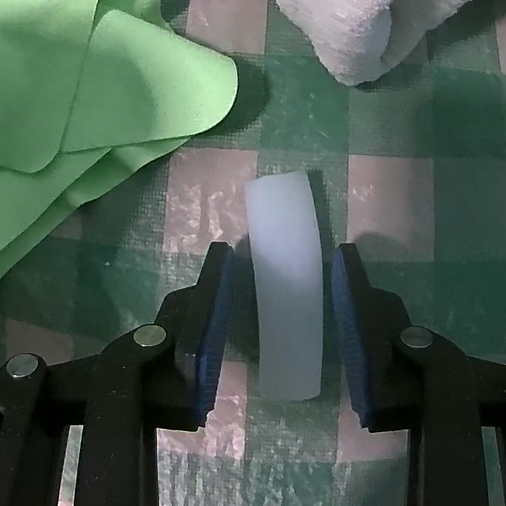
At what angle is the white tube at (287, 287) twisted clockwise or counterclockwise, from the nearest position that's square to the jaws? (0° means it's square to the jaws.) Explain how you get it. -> Ends: upper (280, 172); lower (295, 400)
Axis, lower to upper (right, down, forward): [-0.06, -1.00, 0.00]
Fingers: [0.06, -0.48, 0.88]
Result: CCW by 4°.
